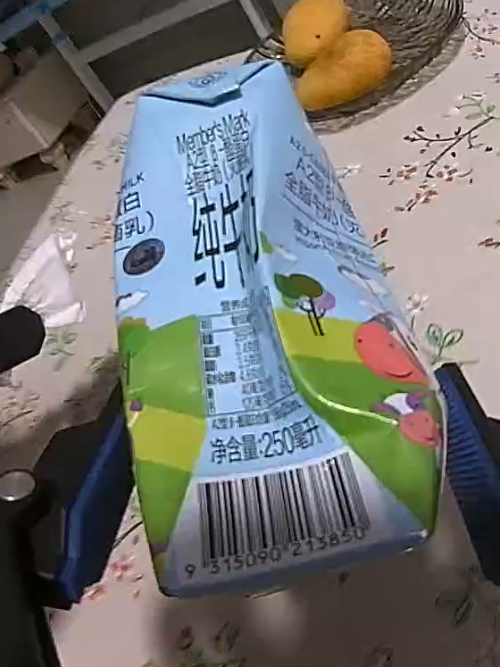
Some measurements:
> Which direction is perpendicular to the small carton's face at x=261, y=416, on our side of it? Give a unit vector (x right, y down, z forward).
(-0.19, -0.40, -0.90)
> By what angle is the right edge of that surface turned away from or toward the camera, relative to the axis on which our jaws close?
7° toward the camera.
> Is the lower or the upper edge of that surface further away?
The upper edge.
